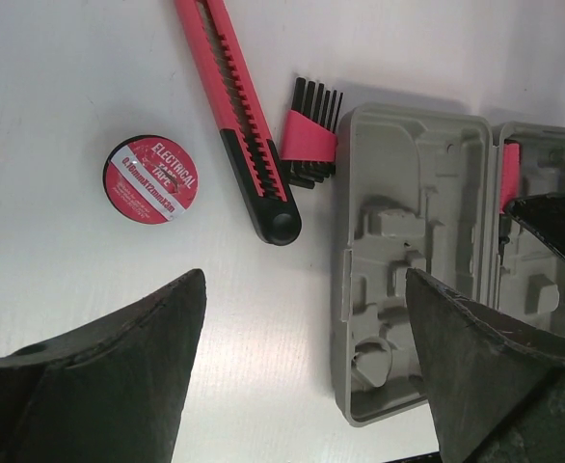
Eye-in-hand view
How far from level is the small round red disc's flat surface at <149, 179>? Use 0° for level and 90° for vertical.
1 degree.
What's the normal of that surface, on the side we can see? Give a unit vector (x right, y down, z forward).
(0.40, 0.12, -0.91)
